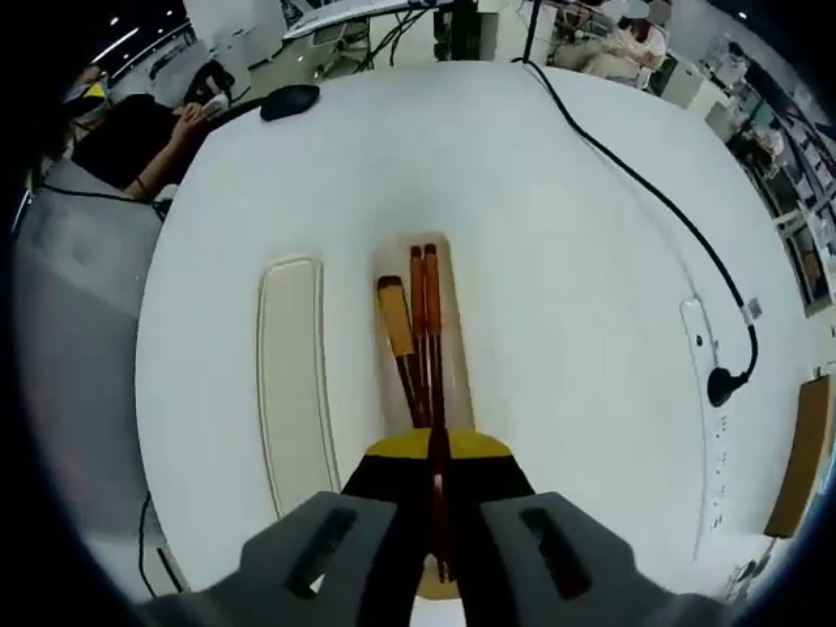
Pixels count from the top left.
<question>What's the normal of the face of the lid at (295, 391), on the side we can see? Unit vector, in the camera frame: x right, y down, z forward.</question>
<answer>[-0.08, -0.30, -0.95]</answer>
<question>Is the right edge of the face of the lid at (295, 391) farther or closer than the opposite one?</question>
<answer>closer</answer>
